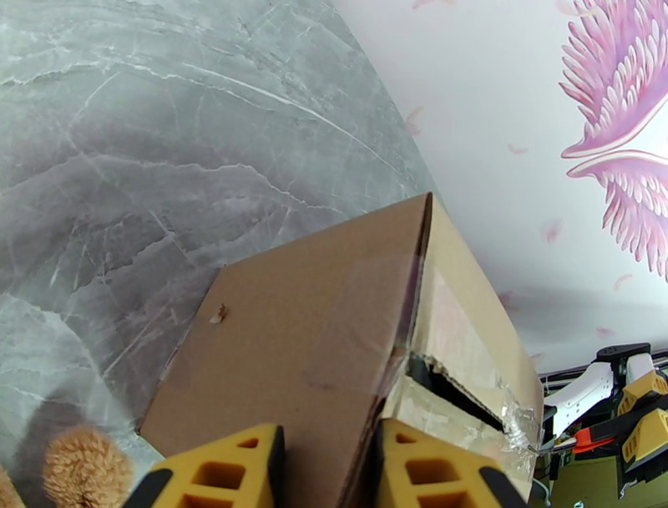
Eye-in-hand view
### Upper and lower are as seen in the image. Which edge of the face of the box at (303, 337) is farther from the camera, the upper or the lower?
the upper edge

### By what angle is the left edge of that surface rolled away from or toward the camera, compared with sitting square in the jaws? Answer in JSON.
{"direction": "away", "degrees": 41}

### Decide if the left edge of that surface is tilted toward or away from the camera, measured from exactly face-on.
away

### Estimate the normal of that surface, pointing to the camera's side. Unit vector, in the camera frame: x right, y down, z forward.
[-0.64, -0.62, -0.46]

